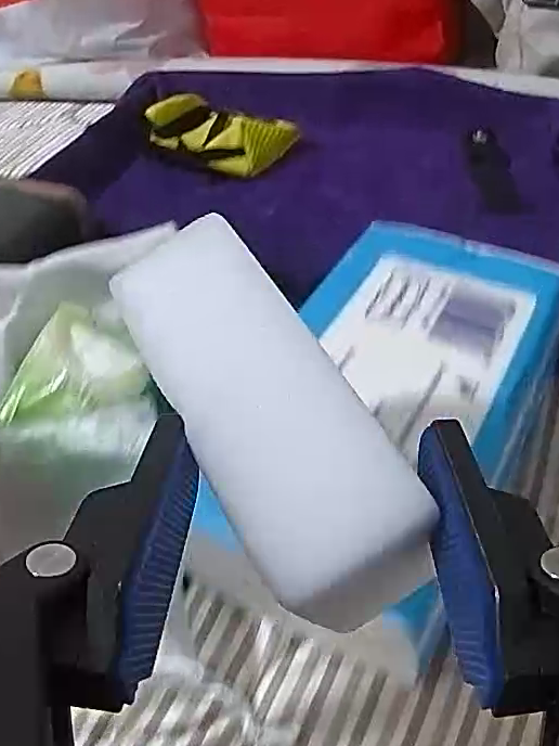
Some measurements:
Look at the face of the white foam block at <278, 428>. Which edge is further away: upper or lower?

Upper.

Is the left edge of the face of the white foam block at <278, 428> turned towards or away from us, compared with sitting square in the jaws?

Away.

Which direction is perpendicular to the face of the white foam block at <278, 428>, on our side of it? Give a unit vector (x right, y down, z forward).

[-0.30, -0.43, -0.85]

